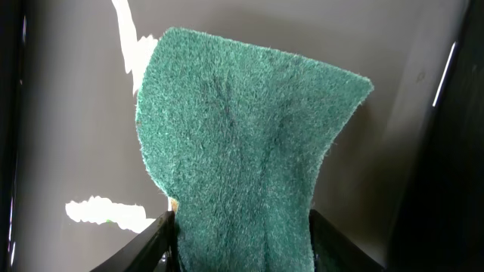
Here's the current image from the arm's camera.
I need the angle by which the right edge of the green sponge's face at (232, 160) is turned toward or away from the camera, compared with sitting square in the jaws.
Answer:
0°
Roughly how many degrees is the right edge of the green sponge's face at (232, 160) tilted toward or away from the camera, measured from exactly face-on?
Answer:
Toward the camera by 2°
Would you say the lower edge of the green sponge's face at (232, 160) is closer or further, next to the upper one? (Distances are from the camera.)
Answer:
Further
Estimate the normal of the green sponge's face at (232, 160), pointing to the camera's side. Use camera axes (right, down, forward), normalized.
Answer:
x=0.00, y=0.11, z=-0.99
